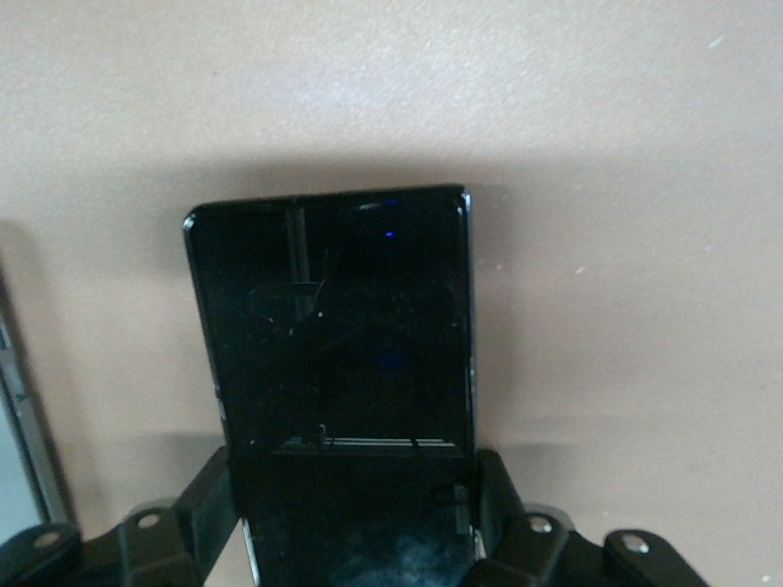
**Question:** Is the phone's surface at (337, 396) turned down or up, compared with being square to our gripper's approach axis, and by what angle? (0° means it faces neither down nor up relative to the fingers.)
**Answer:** Down by 10 degrees.

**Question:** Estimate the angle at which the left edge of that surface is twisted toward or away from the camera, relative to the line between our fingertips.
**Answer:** Away by 4 degrees.

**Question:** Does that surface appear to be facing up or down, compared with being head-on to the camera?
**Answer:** Down.

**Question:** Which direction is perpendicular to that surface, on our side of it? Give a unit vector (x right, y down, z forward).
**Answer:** x=-0.06, y=0.28, z=-0.96

